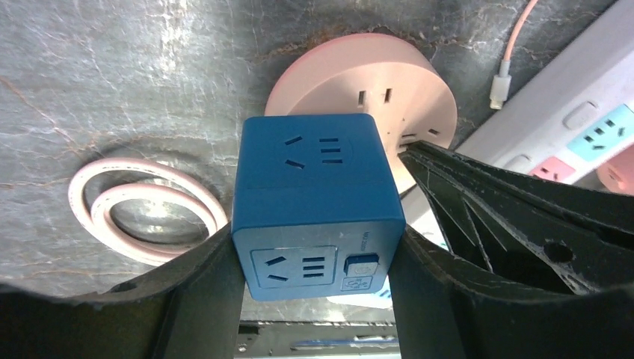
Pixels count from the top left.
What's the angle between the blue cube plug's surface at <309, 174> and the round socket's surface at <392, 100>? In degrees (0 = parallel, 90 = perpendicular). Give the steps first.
Normal (right, down, forward): (0.02, -0.67, -0.75)
Other normal: (0.19, 0.71, -0.68)
Result: 88 deg
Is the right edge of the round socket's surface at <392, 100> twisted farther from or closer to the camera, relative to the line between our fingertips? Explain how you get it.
Normal (right, down, forward): (0.19, 0.71, -0.68)
Line between the fingertips: (1.00, -0.01, -0.01)
Result: farther from the camera
